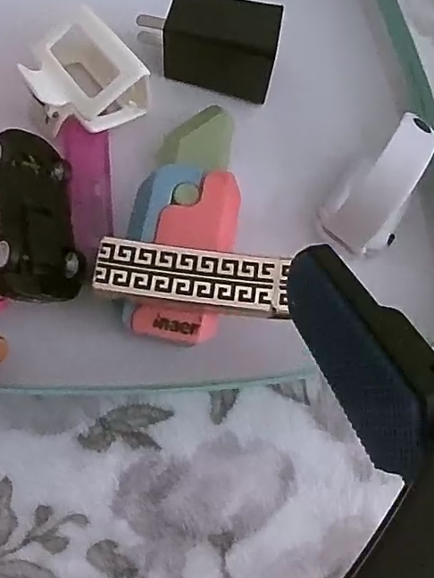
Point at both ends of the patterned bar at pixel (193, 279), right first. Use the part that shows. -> (293, 291) and (94, 262)
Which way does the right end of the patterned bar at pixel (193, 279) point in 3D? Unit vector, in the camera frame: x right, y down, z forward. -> x=0.97, y=0.15, z=0.21
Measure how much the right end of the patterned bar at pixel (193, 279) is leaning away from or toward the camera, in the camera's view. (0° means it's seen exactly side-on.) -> away by 10 degrees
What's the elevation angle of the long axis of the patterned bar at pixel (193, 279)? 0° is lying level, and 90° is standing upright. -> 6 degrees
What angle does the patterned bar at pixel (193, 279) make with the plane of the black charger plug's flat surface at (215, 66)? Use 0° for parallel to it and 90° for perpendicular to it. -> 13 degrees
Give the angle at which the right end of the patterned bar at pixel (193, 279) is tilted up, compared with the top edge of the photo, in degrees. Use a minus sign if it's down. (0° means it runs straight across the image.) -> -8
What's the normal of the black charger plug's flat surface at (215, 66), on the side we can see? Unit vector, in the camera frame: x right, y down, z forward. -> x=-0.30, y=0.90, z=-0.31
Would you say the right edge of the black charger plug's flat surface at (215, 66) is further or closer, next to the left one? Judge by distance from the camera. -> closer
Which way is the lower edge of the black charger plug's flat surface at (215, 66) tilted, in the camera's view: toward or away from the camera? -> away
